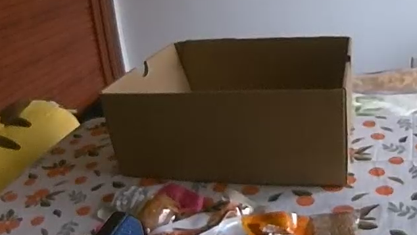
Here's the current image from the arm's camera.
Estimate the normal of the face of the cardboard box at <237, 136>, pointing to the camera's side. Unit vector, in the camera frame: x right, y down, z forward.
(-0.32, 0.46, -0.83)
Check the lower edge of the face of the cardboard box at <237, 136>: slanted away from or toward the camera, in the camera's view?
away from the camera
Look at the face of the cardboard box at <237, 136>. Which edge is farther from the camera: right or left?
the left edge
